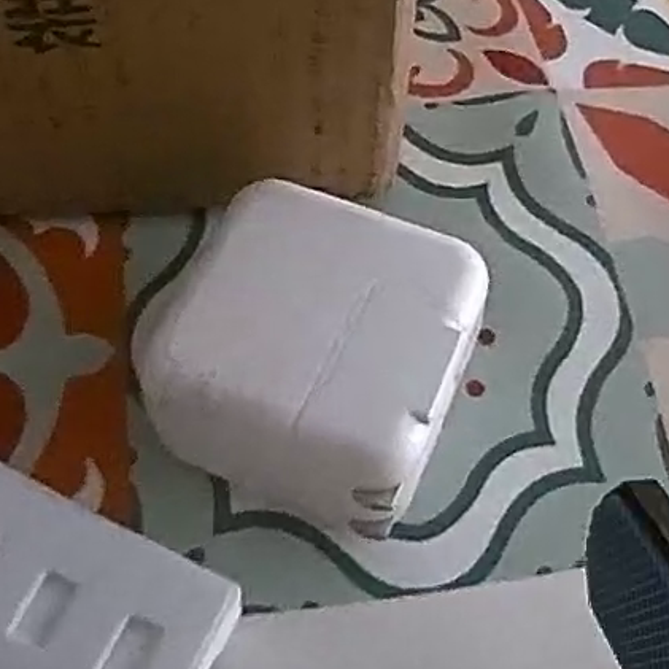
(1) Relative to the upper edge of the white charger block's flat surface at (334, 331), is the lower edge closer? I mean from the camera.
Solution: yes
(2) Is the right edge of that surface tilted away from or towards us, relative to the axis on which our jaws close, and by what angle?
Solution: 2° towards us
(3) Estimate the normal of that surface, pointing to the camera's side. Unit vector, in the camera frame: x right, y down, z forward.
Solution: [0.04, -0.47, -0.88]
